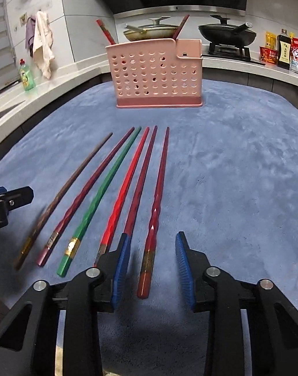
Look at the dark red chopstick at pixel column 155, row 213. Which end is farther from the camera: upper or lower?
the upper end

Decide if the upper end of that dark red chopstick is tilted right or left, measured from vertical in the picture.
right

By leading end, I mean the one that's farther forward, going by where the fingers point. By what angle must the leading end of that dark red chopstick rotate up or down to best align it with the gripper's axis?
turn it 35 degrees down

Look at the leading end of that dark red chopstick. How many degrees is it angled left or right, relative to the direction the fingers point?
9 degrees right

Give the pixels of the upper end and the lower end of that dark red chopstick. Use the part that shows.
column 168, row 127 and column 141, row 298

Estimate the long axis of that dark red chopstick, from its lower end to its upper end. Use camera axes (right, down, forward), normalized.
(0.15, -0.74, 0.66)

